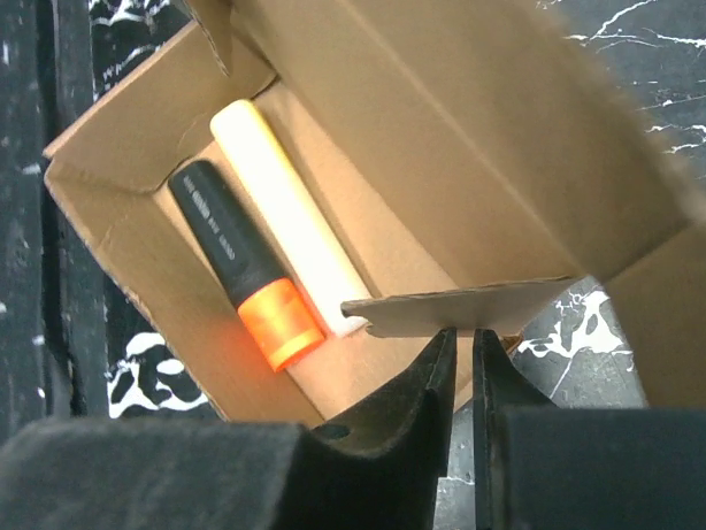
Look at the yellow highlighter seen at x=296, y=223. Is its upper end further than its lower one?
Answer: Yes
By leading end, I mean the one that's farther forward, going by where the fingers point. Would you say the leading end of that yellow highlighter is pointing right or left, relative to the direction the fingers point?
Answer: Left
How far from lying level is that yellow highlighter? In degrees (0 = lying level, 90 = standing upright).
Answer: 8 deg
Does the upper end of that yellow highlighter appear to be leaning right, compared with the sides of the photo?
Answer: No
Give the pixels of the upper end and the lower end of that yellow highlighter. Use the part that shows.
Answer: x=223, y=106 and x=361, y=326
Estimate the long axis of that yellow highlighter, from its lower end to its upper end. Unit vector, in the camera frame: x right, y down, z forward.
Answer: (-0.51, -0.83, 0.22)
